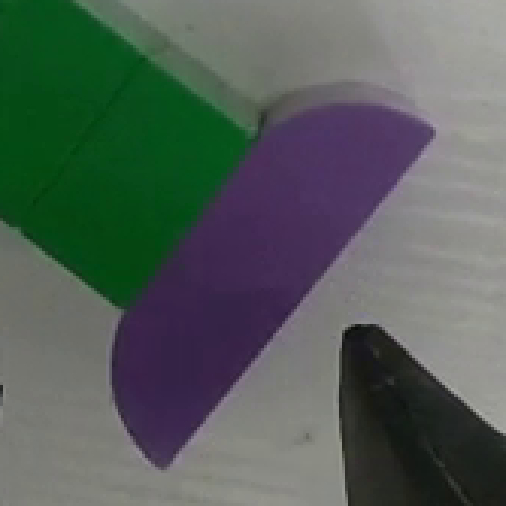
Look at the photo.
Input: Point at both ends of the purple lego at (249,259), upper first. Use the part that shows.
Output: (382,88) and (114,431)
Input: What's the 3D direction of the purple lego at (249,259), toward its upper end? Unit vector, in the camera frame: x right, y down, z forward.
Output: [0.60, -0.77, -0.22]
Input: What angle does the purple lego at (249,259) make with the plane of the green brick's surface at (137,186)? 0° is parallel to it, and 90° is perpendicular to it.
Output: 0°
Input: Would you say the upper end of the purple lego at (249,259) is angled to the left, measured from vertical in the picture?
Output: no
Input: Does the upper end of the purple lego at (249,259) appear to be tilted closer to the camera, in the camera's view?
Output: yes
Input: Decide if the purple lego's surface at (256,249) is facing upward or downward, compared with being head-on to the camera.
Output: downward
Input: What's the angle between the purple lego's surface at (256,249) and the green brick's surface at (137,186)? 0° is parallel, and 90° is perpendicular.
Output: 3°
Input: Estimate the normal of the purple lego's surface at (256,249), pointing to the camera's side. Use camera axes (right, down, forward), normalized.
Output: [-0.02, 0.26, -0.96]
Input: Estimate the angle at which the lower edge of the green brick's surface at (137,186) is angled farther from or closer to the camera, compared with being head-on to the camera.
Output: 10° farther from the camera
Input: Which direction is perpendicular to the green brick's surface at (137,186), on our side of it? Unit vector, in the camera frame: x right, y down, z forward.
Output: [-0.06, 0.22, -0.97]
